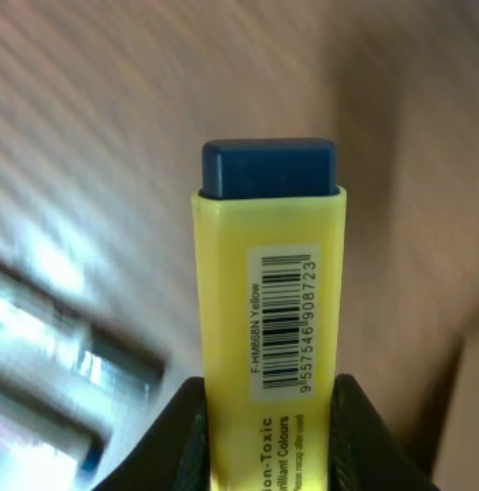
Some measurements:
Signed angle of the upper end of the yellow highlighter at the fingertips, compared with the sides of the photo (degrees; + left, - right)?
1
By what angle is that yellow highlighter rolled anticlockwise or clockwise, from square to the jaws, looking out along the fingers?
2 deg anticlockwise
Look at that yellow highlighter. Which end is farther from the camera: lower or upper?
Lower
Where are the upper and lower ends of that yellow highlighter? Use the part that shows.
(267, 139) and (273, 490)
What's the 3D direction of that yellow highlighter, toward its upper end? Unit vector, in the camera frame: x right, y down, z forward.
[-0.03, -0.96, -0.27]
